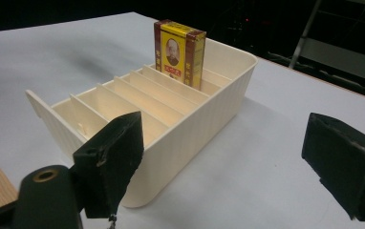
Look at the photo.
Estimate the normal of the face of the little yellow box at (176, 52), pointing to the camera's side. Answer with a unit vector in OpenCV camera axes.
[-0.58, 0.49, -0.65]

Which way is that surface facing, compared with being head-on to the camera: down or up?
down

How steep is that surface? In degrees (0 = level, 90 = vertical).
90 deg

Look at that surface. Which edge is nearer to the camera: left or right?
the right edge

